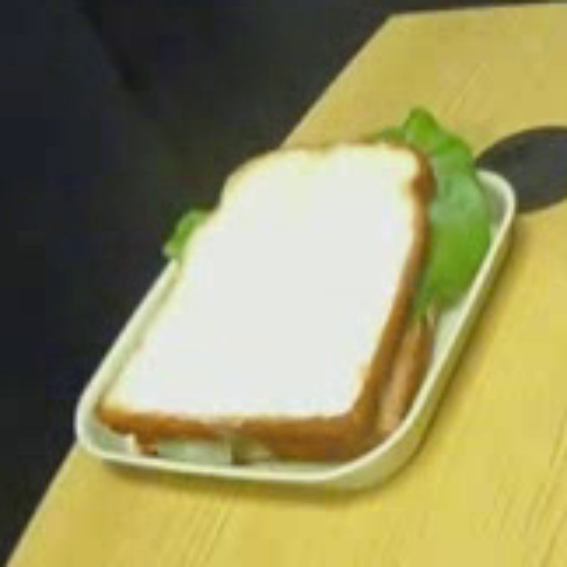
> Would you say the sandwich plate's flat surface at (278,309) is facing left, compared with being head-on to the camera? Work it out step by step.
Normal (right, down, forward): (-0.40, -0.63, -0.66)
Result: yep
